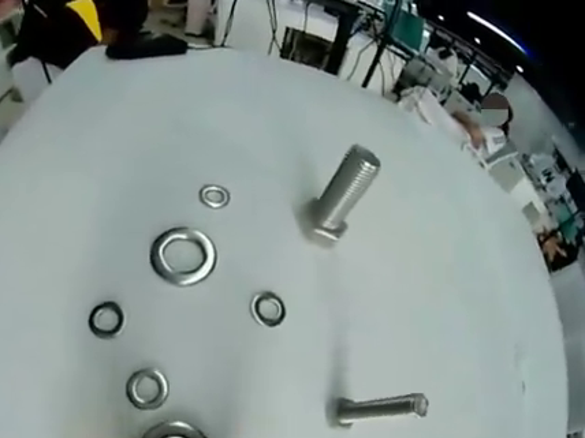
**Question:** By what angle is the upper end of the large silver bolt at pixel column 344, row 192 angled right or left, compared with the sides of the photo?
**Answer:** 31° right

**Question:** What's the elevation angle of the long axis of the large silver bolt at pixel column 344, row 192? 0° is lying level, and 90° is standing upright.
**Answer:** 88°

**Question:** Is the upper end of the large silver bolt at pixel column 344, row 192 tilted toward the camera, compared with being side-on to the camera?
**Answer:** yes

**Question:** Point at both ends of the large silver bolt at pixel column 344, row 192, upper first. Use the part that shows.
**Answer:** column 368, row 150 and column 317, row 234

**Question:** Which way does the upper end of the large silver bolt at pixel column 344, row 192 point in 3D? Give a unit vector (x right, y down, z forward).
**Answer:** (0.36, -0.66, -0.66)

